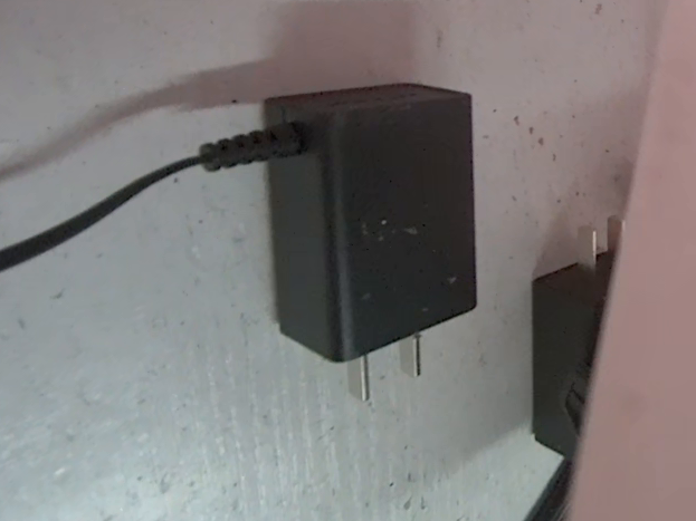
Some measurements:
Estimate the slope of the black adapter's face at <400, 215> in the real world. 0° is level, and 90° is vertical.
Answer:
0 degrees
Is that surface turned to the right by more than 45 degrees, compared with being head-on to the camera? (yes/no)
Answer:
No
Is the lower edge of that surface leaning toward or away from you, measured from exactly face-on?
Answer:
Away
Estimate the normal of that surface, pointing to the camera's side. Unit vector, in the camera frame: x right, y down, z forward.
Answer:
(0.50, 0.25, -0.83)
